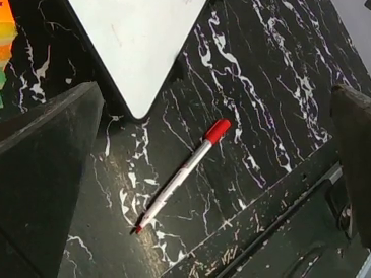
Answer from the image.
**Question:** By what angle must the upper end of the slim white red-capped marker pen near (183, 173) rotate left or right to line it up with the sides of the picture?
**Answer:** Turn it left by 39 degrees.

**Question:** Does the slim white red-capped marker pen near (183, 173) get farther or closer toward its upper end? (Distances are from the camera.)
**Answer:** Farther.

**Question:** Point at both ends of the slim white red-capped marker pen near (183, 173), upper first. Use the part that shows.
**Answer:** (227, 119) and (135, 231)

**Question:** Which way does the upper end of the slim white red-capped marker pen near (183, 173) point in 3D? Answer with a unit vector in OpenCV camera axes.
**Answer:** [0.56, -0.61, 0.57]

